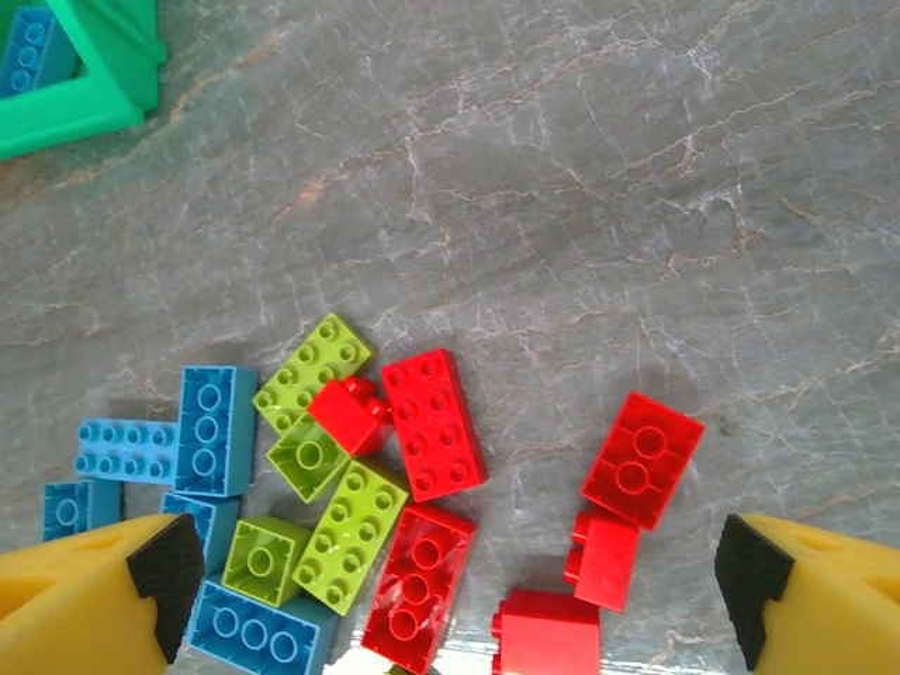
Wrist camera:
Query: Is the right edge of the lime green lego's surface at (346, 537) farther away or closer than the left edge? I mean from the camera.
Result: closer
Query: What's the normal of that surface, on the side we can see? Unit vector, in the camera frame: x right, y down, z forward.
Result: x=-0.27, y=-0.13, z=-0.95
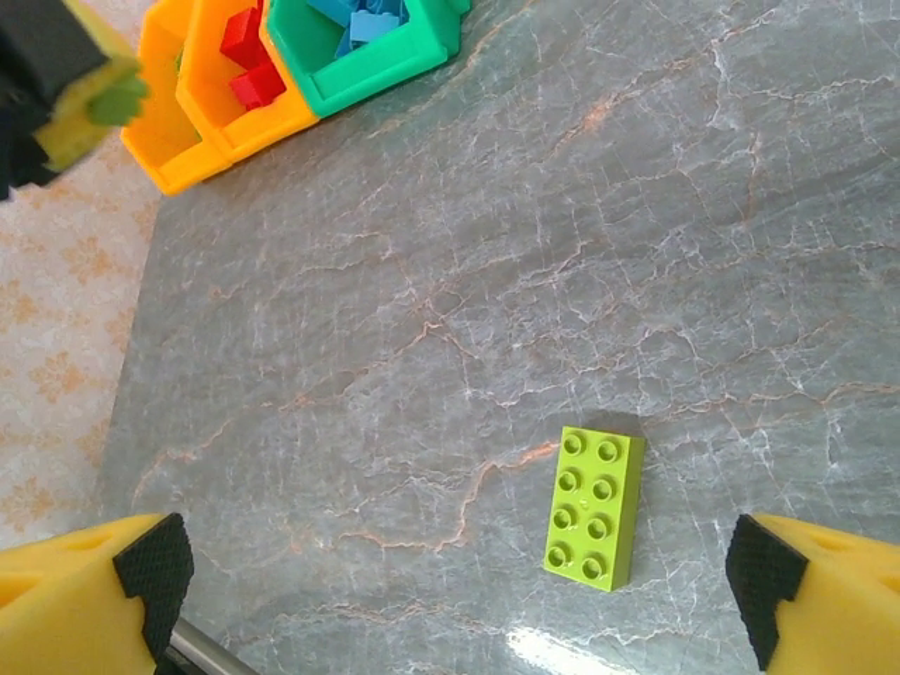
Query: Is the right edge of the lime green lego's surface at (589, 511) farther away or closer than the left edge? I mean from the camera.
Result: closer
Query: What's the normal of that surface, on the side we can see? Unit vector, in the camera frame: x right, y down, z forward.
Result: x=-0.60, y=-0.20, z=-0.78
